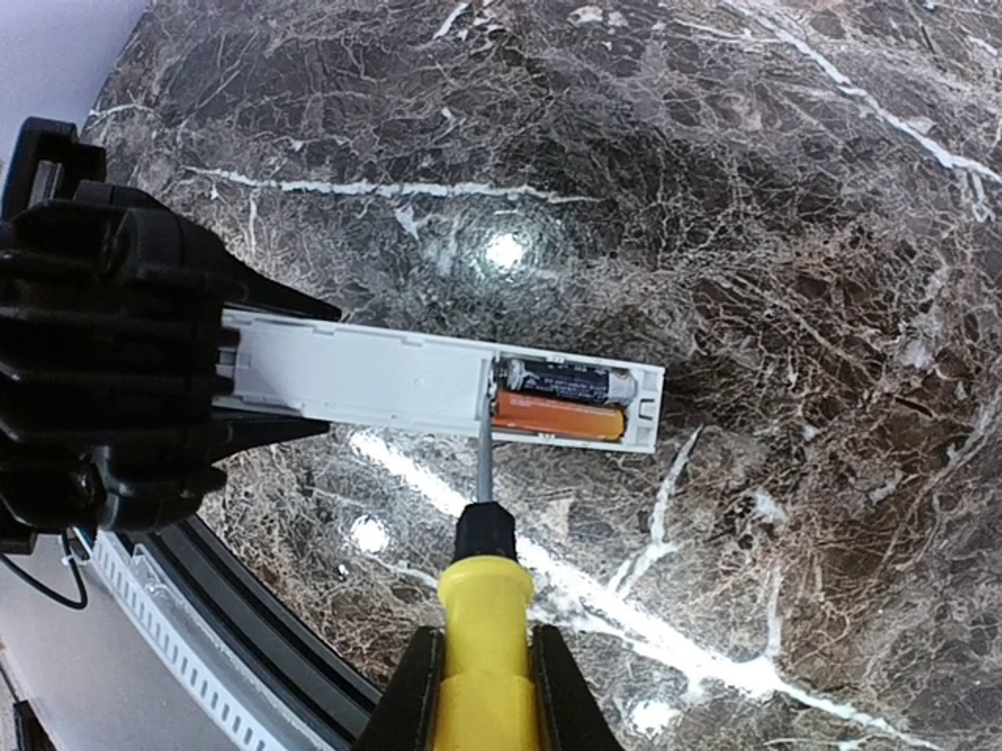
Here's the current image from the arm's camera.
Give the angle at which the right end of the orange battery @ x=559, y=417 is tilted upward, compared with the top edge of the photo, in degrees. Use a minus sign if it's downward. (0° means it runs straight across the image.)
-8
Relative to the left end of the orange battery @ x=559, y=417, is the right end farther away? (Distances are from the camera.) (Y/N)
Y
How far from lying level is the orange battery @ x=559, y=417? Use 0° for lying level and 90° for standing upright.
33 deg.
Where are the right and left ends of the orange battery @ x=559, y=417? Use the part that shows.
x=624, y=426 and x=494, y=409
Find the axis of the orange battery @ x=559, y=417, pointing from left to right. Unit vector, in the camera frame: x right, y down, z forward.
[0.97, 0.15, 0.22]
